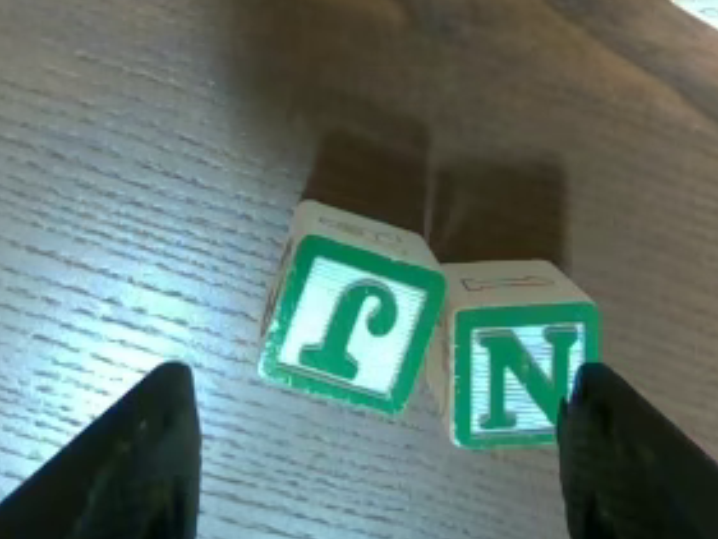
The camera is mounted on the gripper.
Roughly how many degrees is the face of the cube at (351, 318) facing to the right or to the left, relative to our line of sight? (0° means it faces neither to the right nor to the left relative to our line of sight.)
4° right.
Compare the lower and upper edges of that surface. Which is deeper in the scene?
Lower.
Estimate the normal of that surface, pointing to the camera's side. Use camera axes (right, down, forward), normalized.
(0.07, 0.29, -0.95)
